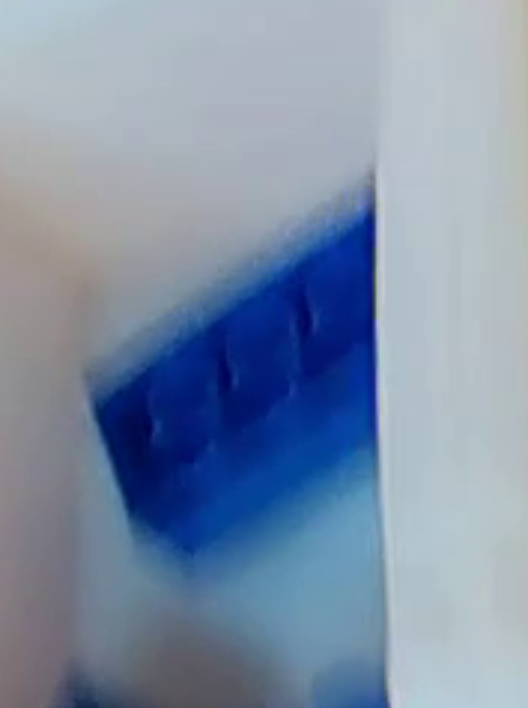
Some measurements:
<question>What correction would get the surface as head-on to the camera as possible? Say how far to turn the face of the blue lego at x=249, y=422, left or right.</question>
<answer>Turn it 34° right.</answer>
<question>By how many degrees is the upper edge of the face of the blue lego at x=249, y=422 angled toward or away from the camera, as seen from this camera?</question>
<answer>24° away from the camera.</answer>
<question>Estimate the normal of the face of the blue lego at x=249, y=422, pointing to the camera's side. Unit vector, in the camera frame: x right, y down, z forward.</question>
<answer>x=-0.52, y=-0.37, z=-0.77</answer>
